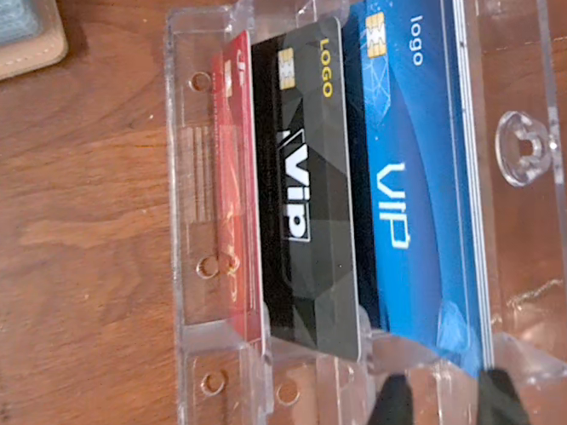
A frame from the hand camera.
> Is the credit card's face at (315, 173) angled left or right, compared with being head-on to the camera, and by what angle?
51 degrees left.
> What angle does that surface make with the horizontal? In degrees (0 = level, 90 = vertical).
55 degrees.
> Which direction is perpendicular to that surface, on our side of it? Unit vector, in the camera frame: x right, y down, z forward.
(-0.81, 0.12, -0.58)
